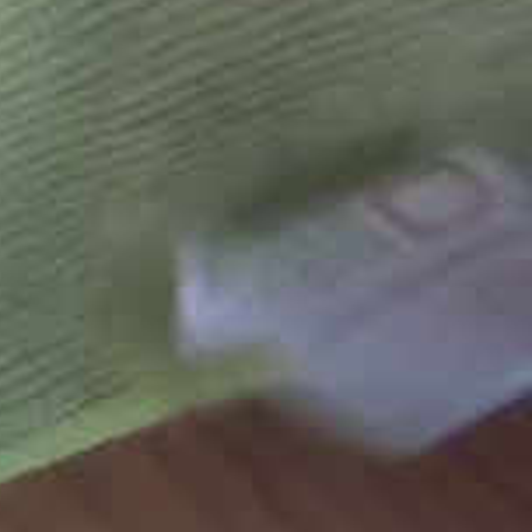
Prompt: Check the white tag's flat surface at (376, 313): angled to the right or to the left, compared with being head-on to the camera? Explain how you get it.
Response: Normal (right, down, forward): [0.30, 0.36, -0.89]
Result: Right.

